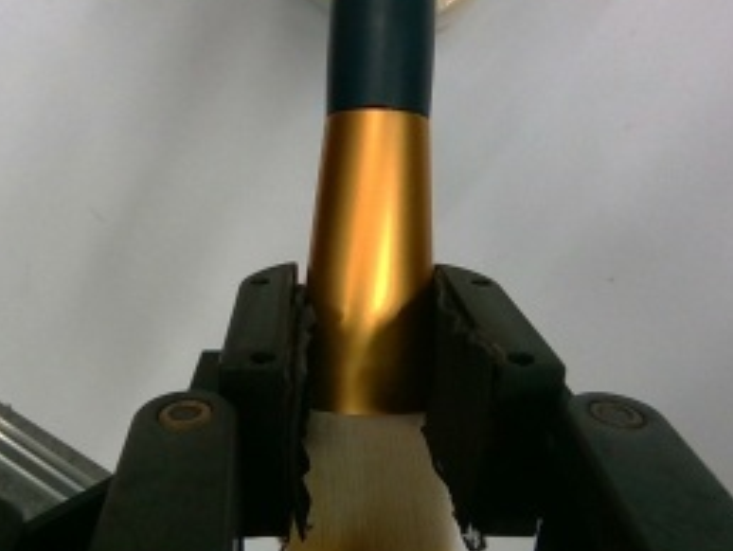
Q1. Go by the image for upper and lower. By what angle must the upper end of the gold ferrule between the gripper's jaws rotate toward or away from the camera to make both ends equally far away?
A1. Turn it toward the camera by 6°.

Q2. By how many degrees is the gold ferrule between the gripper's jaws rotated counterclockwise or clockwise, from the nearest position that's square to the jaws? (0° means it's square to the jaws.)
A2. Clockwise by 2°.

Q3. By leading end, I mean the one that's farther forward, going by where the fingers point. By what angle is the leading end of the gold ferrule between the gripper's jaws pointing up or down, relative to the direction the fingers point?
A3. Up by 70°.

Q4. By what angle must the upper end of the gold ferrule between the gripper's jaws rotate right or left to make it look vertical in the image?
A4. Turn it left by 1°.

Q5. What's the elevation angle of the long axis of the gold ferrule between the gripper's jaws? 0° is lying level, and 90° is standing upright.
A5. 20°.

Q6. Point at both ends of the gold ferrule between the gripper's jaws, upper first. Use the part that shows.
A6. 376,109 and 368,414

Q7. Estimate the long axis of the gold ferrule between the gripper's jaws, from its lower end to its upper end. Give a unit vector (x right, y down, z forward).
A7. [0.02, -1.00, 0.09]

